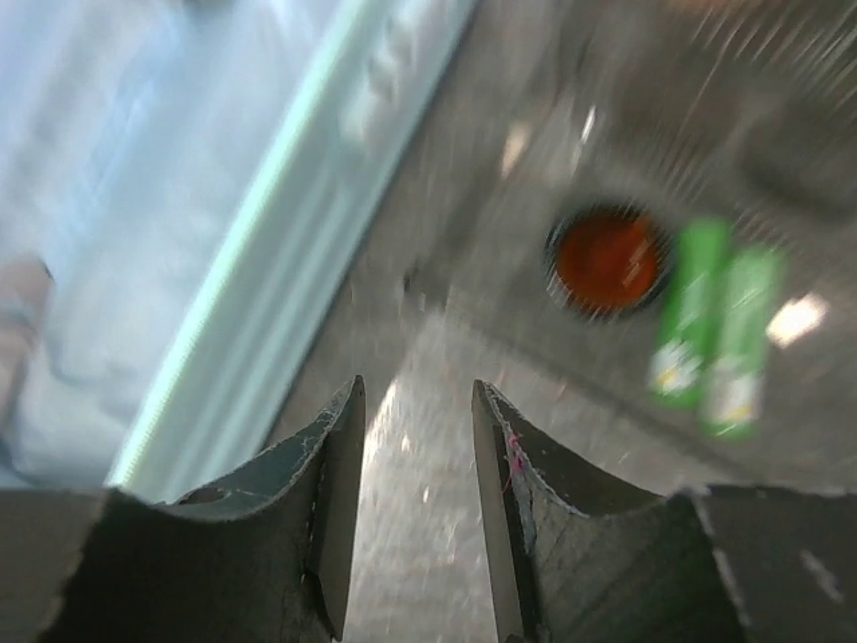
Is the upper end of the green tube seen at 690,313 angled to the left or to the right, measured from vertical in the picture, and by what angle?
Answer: 11° to the right
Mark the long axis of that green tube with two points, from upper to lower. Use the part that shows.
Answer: 708,218 and 672,405
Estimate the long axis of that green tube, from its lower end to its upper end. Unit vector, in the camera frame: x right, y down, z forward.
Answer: x=0.15, y=-0.99, z=-0.07
